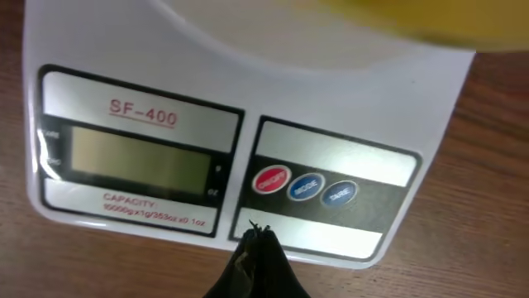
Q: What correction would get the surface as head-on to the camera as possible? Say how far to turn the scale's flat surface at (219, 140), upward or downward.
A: turn it 17 deg upward
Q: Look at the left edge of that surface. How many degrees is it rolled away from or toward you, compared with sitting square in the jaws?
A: 4 deg toward me
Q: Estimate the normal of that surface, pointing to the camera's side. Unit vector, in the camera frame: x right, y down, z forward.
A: (0.07, 0.33, -0.94)
